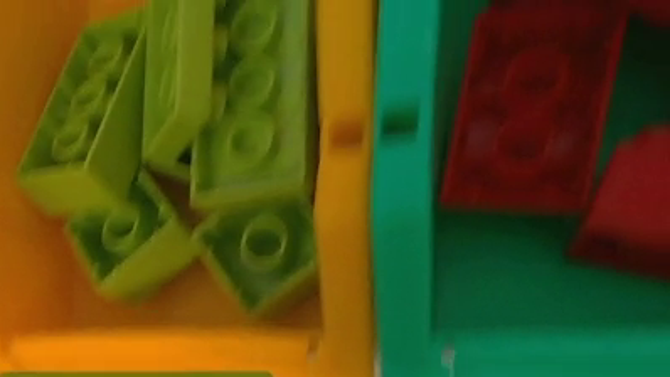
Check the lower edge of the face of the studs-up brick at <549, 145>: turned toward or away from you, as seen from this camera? Toward me
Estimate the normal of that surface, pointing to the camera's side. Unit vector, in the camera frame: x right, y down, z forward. (-0.19, -0.29, -0.94)
